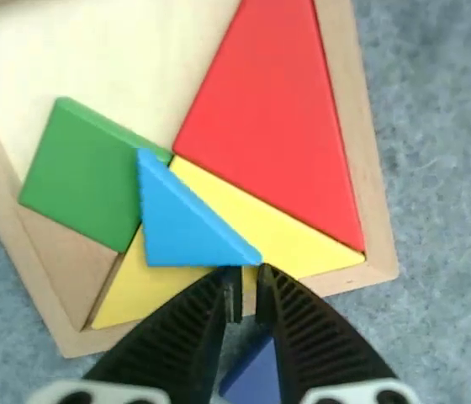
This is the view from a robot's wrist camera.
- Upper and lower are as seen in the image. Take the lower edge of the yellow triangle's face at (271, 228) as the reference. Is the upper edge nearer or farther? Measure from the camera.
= Nearer.
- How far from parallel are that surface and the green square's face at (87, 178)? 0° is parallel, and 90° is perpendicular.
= 2 degrees.
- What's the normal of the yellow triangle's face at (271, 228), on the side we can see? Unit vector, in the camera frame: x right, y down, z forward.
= [-0.05, 0.29, -0.95]
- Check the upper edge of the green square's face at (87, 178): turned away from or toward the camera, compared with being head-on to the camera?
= Toward the camera.
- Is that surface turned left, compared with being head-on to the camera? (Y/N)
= Y
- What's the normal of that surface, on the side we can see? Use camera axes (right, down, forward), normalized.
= [-0.09, 0.30, -0.95]
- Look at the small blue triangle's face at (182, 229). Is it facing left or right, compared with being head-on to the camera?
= Left.
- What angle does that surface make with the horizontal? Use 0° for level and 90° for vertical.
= 2 degrees.
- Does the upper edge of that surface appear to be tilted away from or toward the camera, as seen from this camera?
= Toward the camera.
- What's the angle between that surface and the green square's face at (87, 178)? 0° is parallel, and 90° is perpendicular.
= 1 degree.
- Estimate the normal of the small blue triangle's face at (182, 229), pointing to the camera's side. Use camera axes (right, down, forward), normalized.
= [-0.08, 0.31, -0.95]
